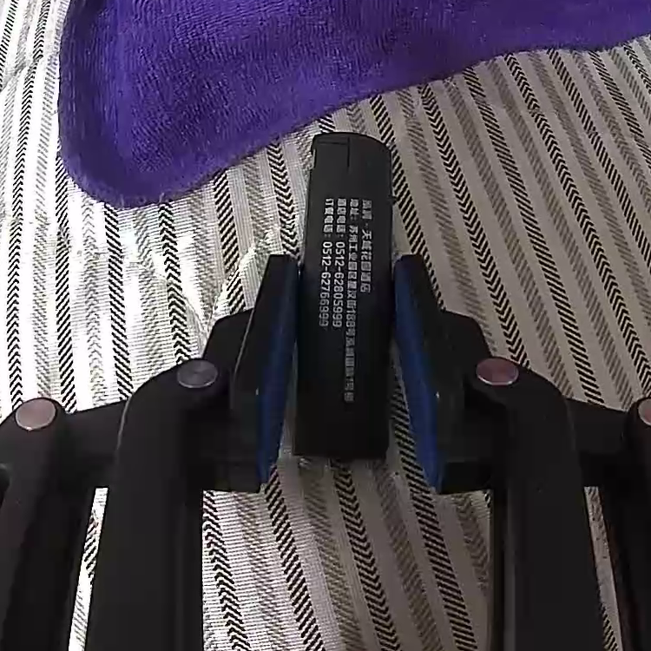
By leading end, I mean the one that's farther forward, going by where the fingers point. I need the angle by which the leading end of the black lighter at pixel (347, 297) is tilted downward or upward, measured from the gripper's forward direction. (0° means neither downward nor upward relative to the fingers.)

46 degrees upward

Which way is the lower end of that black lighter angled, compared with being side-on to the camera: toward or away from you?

Toward me

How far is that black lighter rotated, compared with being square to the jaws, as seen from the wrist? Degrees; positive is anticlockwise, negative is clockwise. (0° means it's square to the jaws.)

-3

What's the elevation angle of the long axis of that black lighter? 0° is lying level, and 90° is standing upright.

3 degrees

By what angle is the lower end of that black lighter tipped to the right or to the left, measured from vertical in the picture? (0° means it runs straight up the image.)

2 degrees to the left

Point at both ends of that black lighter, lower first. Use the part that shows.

(341, 460) and (352, 132)

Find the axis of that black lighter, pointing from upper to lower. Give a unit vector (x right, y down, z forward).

[-0.05, 0.99, -0.14]

